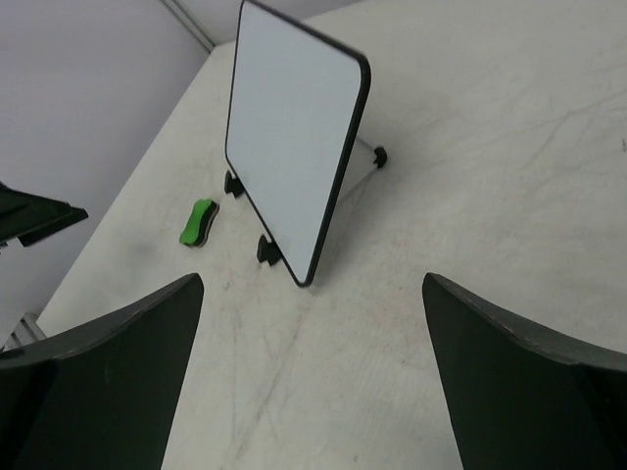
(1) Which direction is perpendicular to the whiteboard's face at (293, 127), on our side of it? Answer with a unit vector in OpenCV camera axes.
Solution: x=-0.88, y=0.08, z=-0.47
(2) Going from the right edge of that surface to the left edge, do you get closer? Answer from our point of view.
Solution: no
